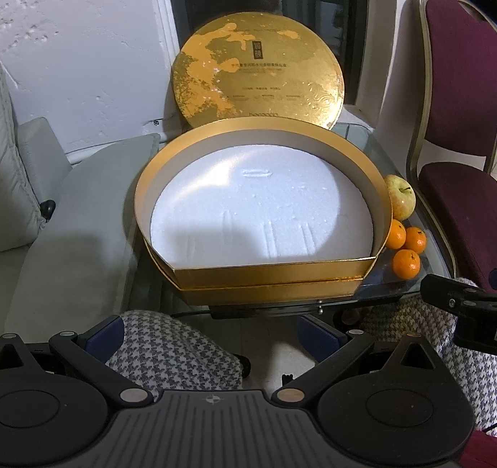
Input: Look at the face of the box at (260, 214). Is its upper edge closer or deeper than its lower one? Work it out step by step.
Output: Normal (right, down, forward): (0.00, -0.60, -0.80)
Result: deeper
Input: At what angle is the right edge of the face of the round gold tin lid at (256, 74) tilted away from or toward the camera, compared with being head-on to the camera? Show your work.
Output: Normal (right, down, forward): (0.02, 0.19, -0.98)
Result: away by 3°
